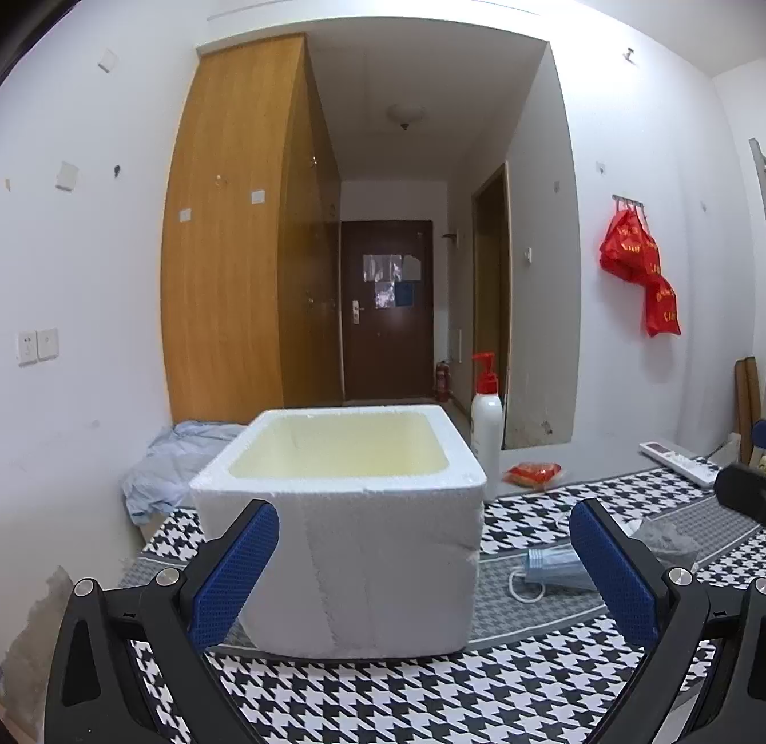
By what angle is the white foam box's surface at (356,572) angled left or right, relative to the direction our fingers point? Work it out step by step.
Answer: Normal (right, down, forward): (0.02, 0.16, -0.99)
Fingers: (0.10, -0.19, 0.98)
Result: 7 degrees right
